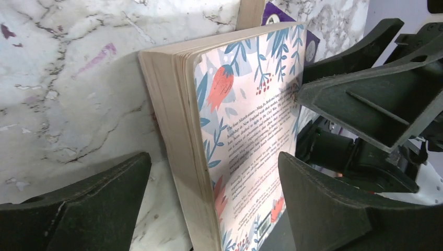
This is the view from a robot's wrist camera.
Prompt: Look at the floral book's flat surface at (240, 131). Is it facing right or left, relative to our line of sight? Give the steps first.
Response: Normal (right, down, forward): (0.76, 0.24, -0.60)
Result: Right

